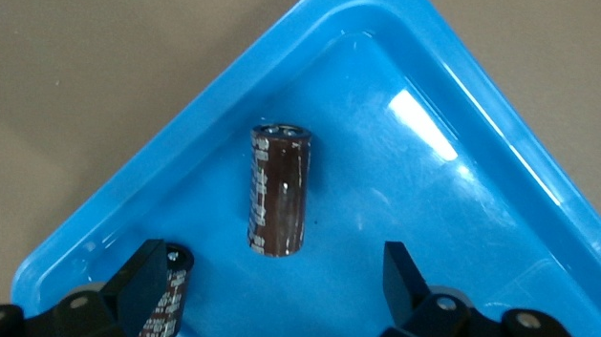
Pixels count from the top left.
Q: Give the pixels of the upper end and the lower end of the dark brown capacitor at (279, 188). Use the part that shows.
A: (283, 124) and (274, 255)
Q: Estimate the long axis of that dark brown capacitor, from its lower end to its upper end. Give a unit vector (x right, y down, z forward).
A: (0.08, -0.94, -0.34)
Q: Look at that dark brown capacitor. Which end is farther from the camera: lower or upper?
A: Lower.
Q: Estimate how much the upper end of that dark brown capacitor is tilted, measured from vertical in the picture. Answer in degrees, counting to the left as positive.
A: -4
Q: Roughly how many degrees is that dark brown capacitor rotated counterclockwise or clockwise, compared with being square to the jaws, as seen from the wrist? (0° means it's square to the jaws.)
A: CW by 6 degrees.
